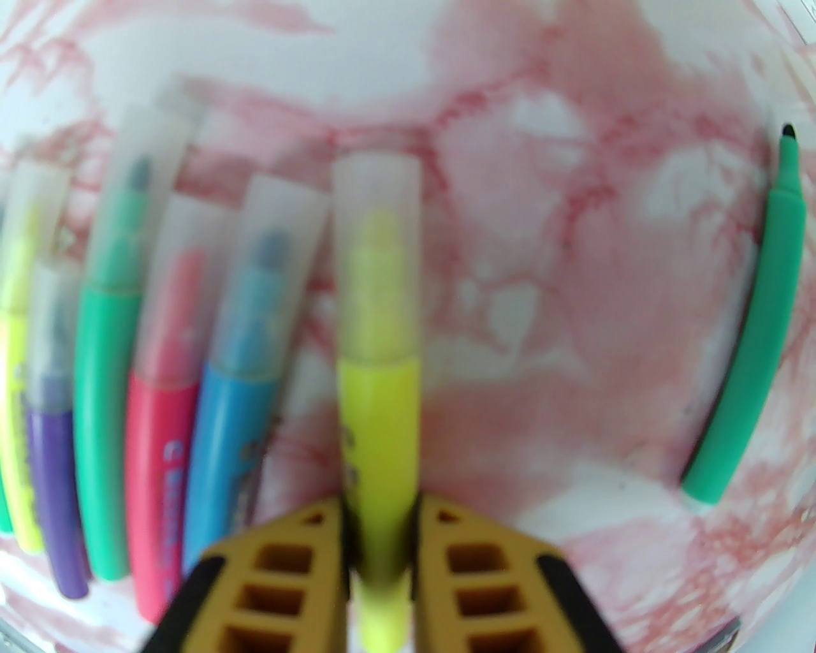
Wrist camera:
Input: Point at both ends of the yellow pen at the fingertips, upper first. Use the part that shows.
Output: (380, 152) and (380, 652)
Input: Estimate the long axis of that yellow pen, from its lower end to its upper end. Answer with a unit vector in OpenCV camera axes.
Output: [0.01, -0.98, -0.20]
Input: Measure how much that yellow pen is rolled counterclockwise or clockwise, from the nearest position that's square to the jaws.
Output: Clockwise by 1 degree
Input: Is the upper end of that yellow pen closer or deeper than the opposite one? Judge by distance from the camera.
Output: Closer
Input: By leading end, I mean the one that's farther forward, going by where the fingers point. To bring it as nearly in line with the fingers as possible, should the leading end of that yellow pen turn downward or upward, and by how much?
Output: Turn it downward by 72 degrees
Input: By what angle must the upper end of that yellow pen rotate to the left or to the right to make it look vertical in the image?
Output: 0 degrees
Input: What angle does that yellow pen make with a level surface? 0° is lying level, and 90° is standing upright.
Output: 3 degrees
